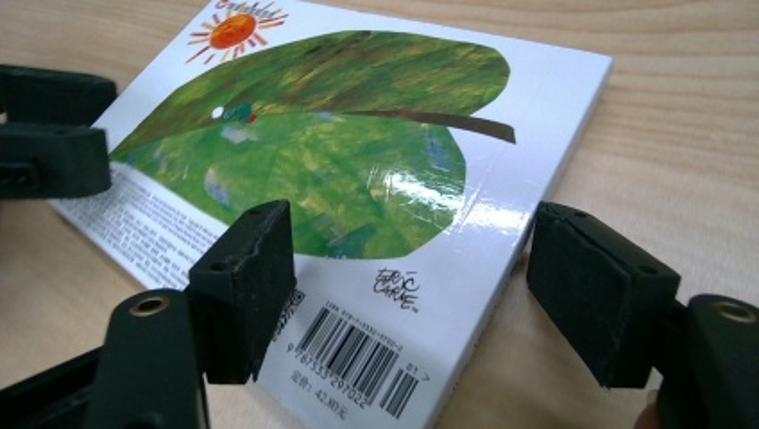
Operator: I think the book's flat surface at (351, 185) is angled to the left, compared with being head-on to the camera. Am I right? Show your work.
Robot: Normal (right, down, forward): [-0.25, -0.42, -0.87]
Result: yes
